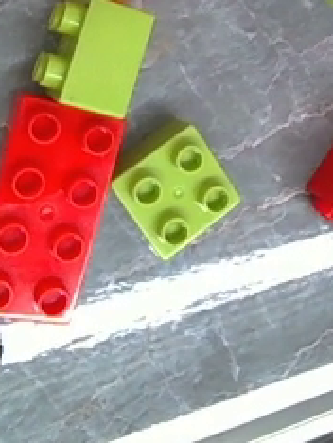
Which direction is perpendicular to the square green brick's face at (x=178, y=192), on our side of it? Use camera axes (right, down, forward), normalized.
(0.27, 0.21, -0.94)
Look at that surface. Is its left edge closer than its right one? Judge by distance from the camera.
yes
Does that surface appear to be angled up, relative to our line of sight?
no
